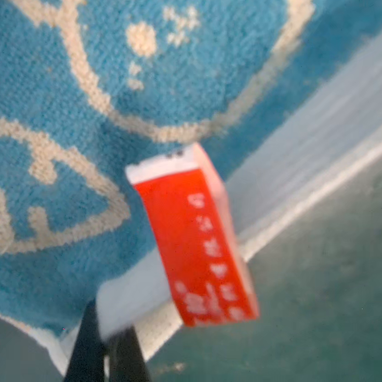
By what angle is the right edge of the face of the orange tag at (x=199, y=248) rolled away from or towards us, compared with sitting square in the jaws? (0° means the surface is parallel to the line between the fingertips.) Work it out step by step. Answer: Normal (right, down, forward): x=0.03, y=0.39, z=-0.92
Line between the fingertips: x=0.96, y=-0.03, z=0.27
Result: towards us by 14°
